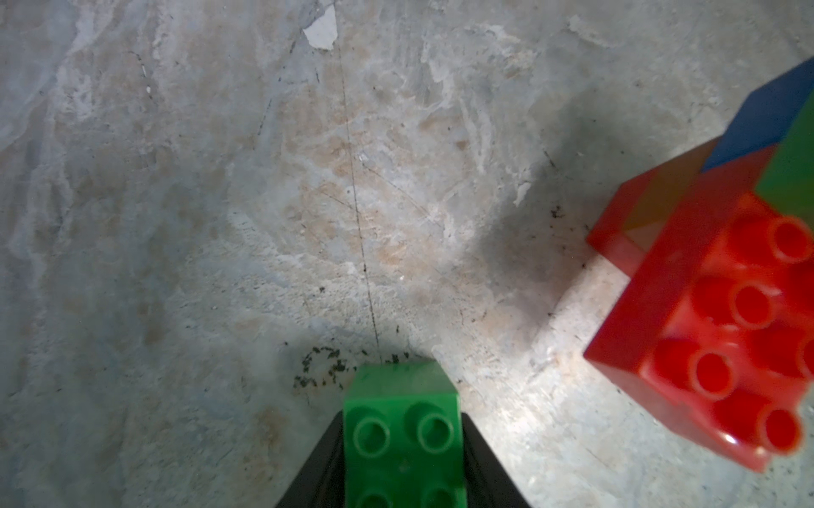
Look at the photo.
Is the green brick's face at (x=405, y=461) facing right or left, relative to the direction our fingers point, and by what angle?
0 deg
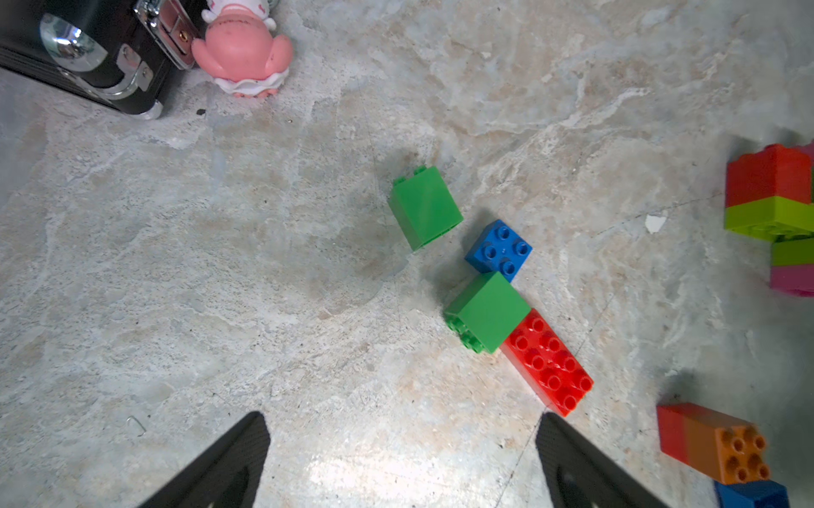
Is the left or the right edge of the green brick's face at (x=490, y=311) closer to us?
left
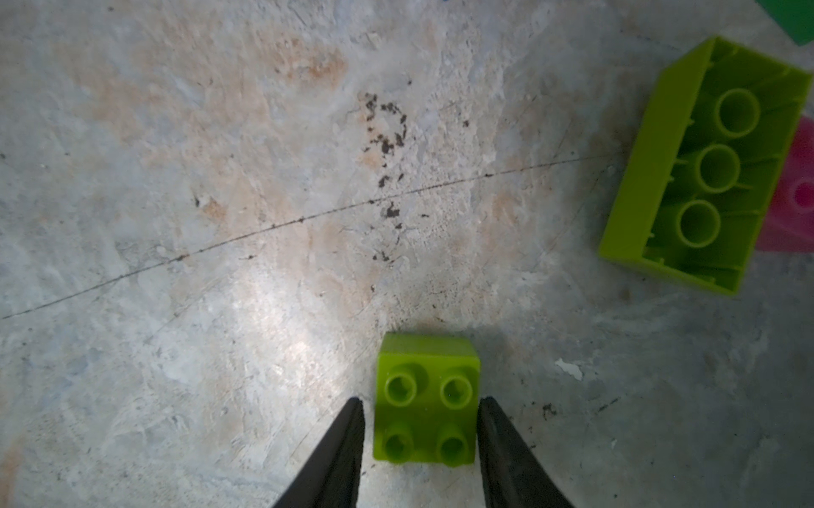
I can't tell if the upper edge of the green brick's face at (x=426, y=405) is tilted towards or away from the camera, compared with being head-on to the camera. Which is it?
towards
